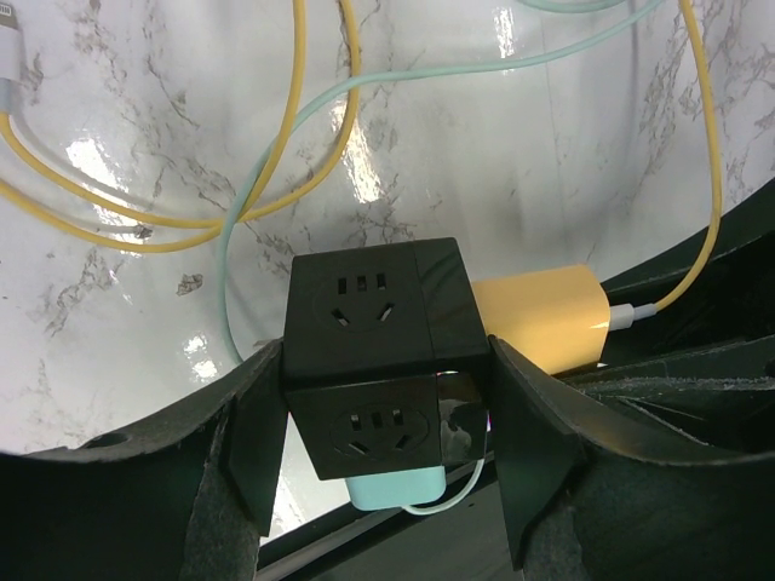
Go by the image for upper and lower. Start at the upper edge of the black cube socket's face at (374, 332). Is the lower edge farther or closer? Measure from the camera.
closer
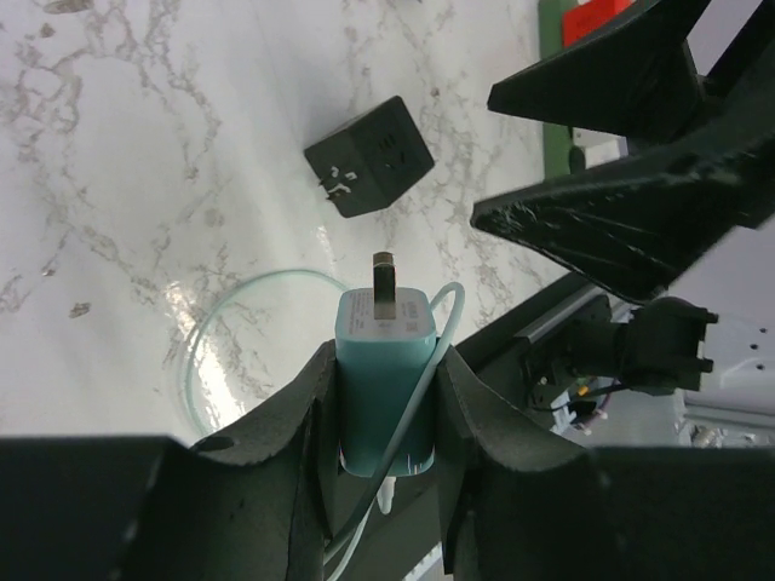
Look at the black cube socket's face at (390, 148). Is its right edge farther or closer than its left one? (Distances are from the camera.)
farther
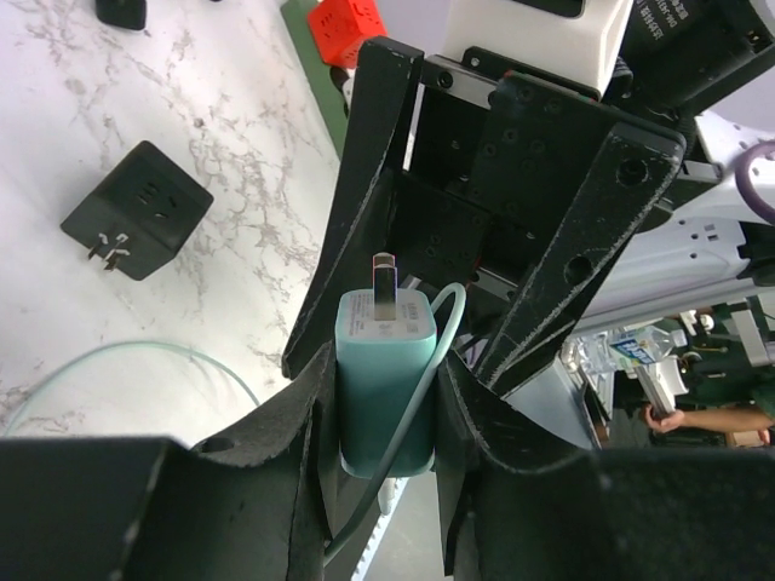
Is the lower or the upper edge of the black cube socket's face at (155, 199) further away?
the upper edge
